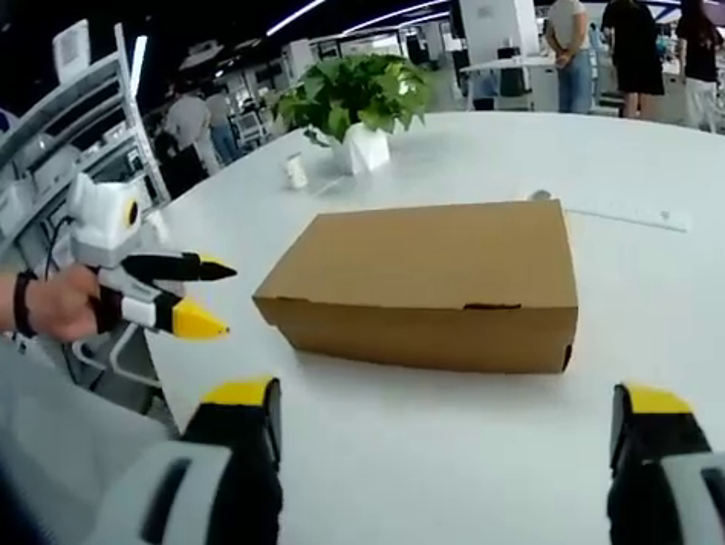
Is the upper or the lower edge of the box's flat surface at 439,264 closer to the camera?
lower
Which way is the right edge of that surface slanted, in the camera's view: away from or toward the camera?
toward
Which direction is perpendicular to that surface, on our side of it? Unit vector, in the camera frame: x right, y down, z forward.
[-0.32, -0.75, -0.57]
